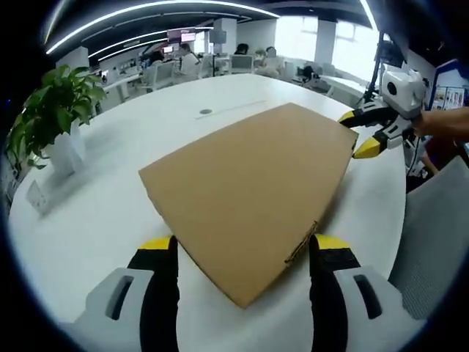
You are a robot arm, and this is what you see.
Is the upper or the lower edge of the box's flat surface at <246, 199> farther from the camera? The upper edge
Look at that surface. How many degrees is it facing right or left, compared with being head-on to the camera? 4 degrees right
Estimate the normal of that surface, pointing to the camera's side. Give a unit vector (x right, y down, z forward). (0.00, -0.68, -0.73)
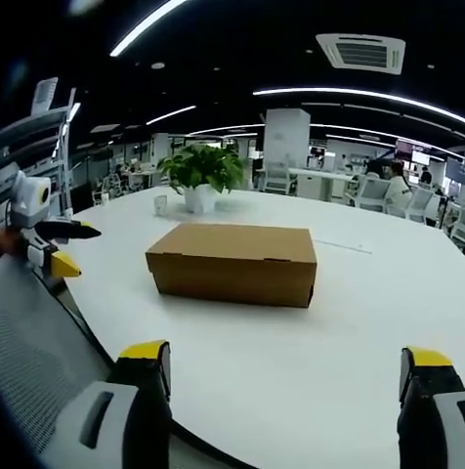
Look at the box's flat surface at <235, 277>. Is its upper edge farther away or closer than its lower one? Closer
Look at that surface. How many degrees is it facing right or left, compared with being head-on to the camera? 16 degrees left
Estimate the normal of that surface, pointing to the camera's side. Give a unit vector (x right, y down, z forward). (-0.25, 0.39, -0.89)
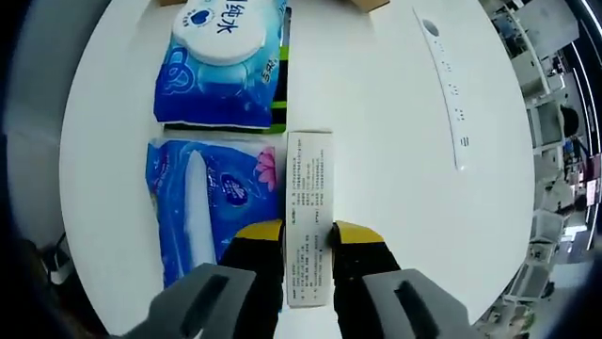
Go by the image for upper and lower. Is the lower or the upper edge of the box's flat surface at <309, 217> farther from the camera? The upper edge
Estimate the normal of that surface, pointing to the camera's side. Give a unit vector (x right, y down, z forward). (0.04, -0.39, -0.92)
